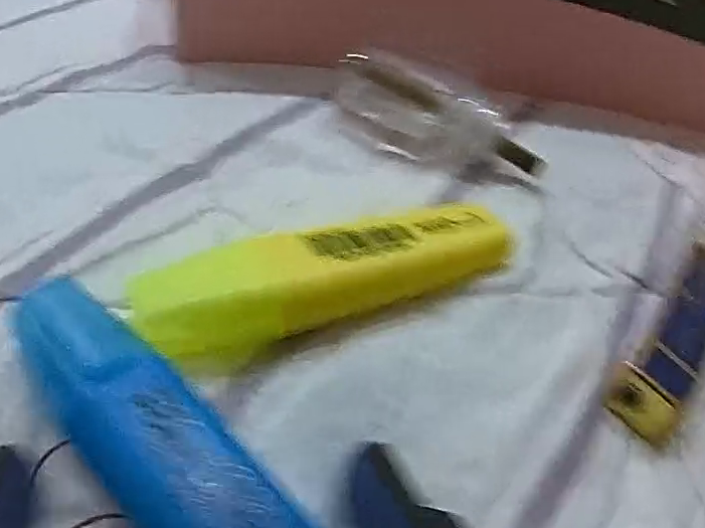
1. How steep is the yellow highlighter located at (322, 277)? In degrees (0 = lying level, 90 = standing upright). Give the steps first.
Ends: right (508, 220); left (134, 332)
Axis, left to right (right, down, forward): (0.83, -0.25, 0.49)
Up: (0.20, -0.69, -0.69)
Result: 0 degrees
